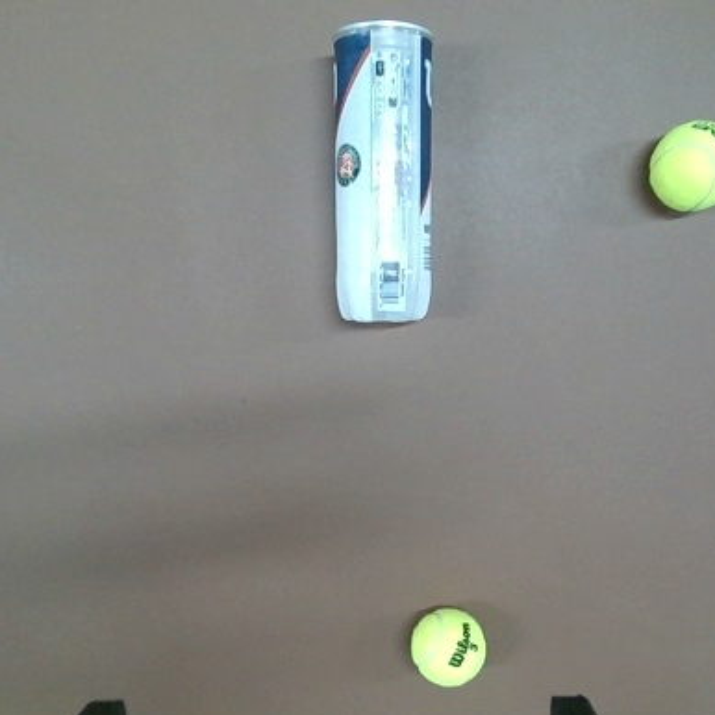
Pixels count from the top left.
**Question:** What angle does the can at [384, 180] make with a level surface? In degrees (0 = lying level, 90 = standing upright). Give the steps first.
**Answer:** Ends: upper [385, 21]; lower [383, 321]
Axis, lower to upper (right, down, forward): [0.00, -0.99, -0.12]
Up: [-0.03, 0.11, -0.99]
Result: 0°

